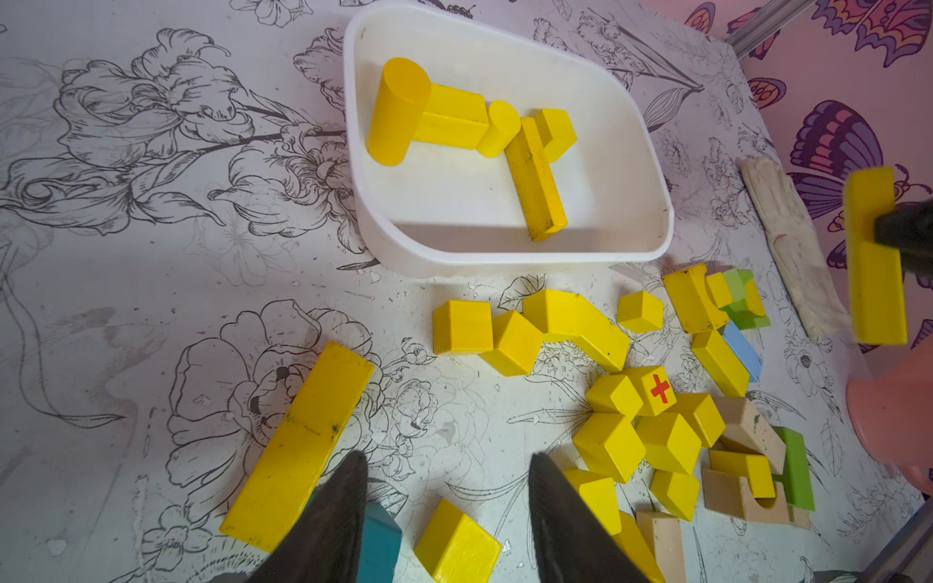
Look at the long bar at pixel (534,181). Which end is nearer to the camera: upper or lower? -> lower
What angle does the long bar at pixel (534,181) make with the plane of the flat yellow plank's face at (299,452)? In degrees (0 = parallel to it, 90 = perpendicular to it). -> 2 deg
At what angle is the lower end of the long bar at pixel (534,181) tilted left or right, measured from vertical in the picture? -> right by 16 deg
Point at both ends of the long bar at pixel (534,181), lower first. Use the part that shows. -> (551,238) and (516,121)
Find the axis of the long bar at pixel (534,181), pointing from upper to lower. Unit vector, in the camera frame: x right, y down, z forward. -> x=0.25, y=0.96, z=-0.15
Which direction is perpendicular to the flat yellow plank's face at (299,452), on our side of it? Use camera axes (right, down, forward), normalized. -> x=0.41, y=-0.28, z=-0.87
